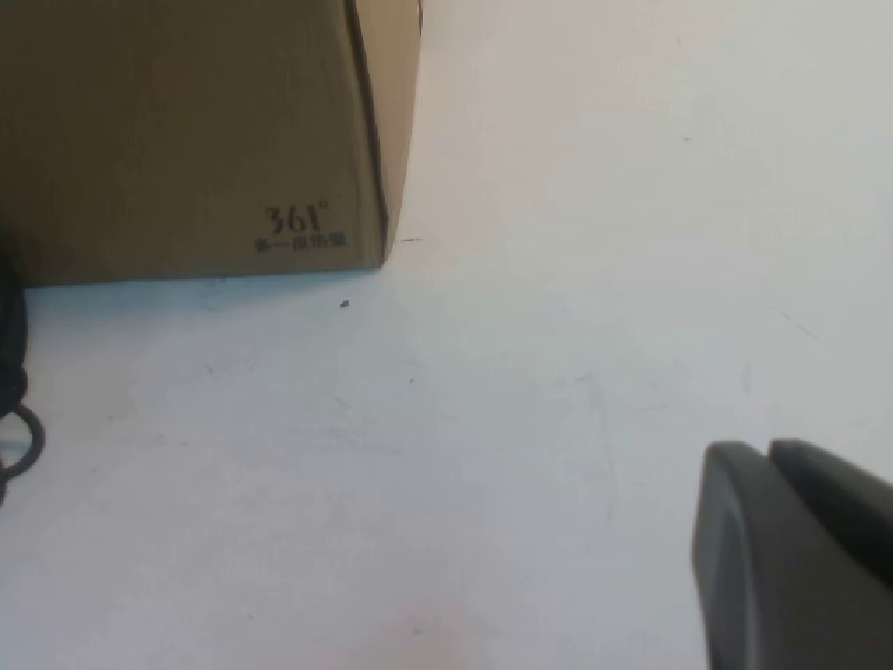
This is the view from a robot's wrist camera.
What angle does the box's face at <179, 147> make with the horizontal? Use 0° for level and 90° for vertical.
83 deg
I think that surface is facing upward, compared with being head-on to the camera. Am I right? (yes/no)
no
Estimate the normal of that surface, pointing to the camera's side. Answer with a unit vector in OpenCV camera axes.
x=-0.01, y=0.77, z=-0.64
